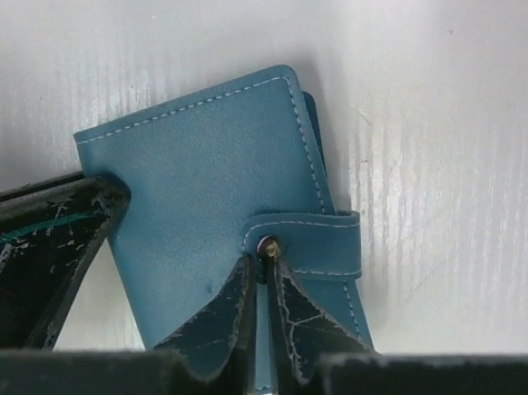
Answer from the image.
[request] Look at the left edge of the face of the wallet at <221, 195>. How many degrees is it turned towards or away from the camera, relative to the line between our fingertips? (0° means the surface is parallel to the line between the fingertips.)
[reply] Away by 5°.
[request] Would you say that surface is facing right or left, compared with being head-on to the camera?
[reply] Left.
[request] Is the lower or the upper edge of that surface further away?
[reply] Lower.
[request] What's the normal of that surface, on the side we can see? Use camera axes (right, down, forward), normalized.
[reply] [-0.10, 0.16, -0.98]
